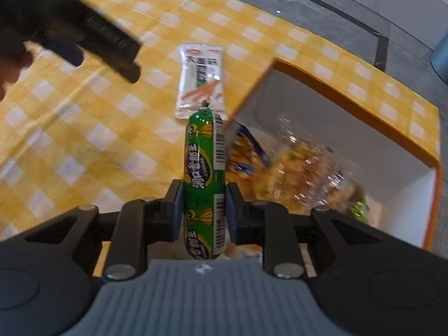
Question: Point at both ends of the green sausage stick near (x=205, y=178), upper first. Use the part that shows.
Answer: (x=207, y=96) and (x=204, y=259)

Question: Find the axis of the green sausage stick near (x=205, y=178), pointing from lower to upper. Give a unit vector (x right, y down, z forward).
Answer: [0.02, -1.00, -0.05]

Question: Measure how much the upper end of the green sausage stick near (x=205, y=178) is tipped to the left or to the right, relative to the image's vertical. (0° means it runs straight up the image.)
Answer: 1° to the right

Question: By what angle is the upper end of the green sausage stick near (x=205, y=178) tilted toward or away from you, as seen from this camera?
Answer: 6° toward me

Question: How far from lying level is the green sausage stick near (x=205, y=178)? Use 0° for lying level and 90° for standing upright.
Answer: 26°

